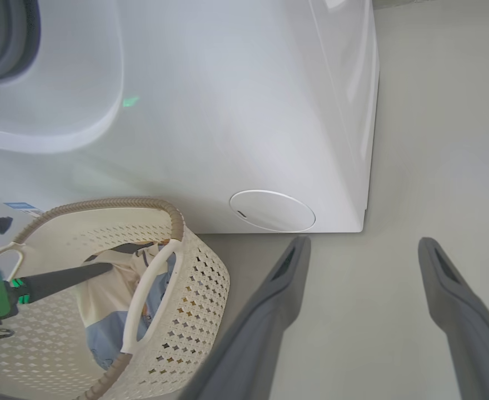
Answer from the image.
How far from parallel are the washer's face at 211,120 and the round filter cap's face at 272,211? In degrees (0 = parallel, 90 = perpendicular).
1 deg
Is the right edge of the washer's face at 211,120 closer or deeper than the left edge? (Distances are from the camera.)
closer
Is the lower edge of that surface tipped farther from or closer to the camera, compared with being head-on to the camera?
farther from the camera
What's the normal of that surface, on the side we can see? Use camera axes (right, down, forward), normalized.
(-0.29, 0.83, -0.47)
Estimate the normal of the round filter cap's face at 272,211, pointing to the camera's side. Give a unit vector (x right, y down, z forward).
(-0.29, 0.83, -0.47)
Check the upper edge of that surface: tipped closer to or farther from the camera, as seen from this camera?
closer to the camera
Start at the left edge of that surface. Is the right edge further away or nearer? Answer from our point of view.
nearer
